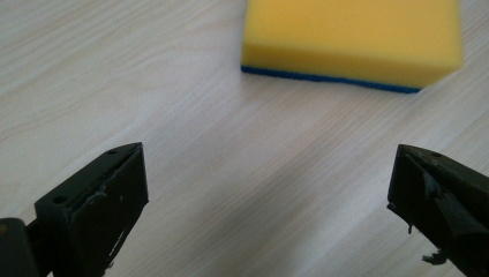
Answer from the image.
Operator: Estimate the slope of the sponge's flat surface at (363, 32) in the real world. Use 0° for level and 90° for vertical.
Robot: 2 deg
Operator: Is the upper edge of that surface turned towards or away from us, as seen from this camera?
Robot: away
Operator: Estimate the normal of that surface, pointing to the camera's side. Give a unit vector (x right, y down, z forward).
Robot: [0.02, -0.18, -0.98]
